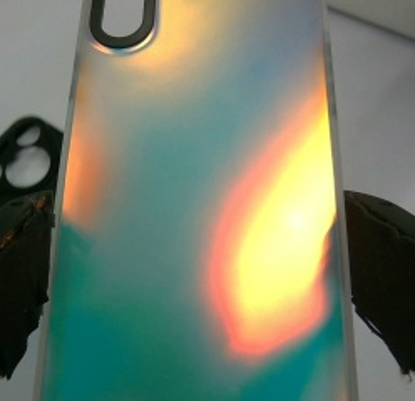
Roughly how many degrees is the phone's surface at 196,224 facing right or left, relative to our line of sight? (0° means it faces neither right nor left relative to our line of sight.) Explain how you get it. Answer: Normal (right, down, forward): (0.05, -0.24, -0.97)
Result: 2 degrees right
